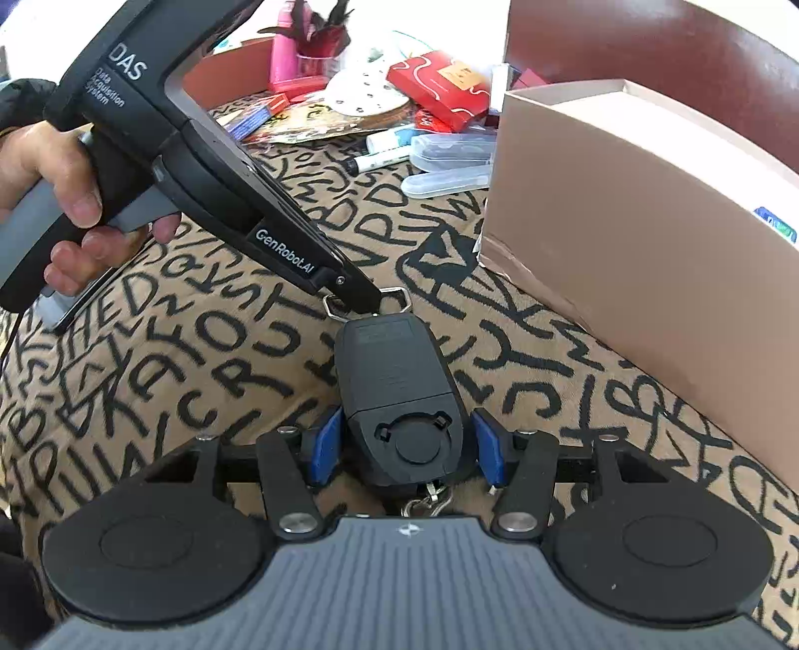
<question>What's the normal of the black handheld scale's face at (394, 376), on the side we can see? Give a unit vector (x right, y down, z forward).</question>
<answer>(-0.06, -0.65, -0.76)</answer>
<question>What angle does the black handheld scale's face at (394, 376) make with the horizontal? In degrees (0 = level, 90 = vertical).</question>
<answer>4 degrees.</answer>
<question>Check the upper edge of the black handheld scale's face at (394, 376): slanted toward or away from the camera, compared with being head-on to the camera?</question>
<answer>Away.</answer>
